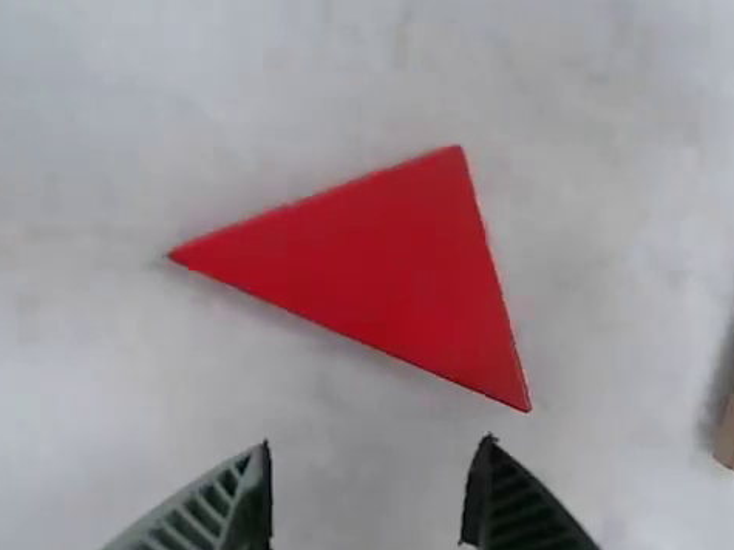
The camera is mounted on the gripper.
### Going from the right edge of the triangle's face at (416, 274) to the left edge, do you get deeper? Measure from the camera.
no

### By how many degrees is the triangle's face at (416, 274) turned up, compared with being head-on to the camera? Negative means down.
-9

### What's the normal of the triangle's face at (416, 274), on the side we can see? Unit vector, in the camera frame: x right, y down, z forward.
x=0.19, y=0.15, z=-0.97

